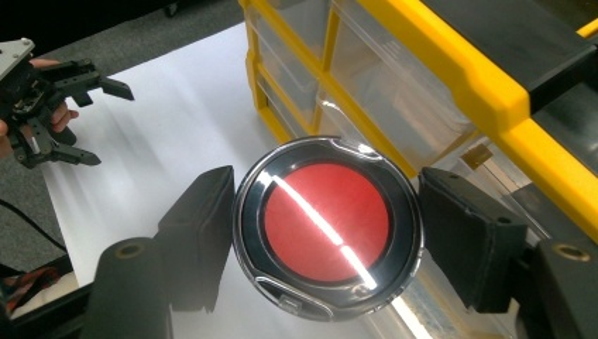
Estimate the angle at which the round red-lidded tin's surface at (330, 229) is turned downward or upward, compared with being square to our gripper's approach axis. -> Upward by 31 degrees
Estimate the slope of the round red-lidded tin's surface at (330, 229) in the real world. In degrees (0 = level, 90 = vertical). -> 12 degrees
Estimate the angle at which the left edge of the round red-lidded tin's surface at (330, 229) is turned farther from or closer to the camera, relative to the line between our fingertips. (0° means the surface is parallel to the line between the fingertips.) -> Farther from the camera by 1 degree
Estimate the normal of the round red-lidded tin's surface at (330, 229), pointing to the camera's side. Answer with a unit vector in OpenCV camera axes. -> [-0.01, -0.23, -0.97]
